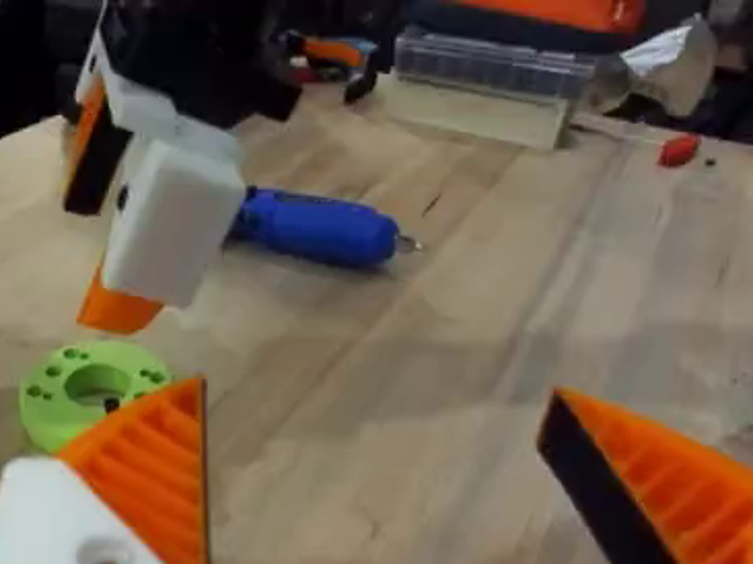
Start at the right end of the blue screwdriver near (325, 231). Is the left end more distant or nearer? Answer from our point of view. More distant.
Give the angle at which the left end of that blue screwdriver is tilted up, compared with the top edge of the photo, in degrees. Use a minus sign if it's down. 11
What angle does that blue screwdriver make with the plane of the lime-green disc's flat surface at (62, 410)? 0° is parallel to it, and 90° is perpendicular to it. 0°.
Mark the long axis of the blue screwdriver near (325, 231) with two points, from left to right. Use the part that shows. (234, 213) and (418, 249)
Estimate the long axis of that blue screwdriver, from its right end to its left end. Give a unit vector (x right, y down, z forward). (-0.97, -0.22, 0.13)
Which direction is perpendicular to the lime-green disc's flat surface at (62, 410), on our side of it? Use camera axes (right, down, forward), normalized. (0.13, -0.85, -0.51)
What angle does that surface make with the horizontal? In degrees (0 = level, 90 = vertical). 1°.
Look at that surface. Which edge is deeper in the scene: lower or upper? The upper edge.
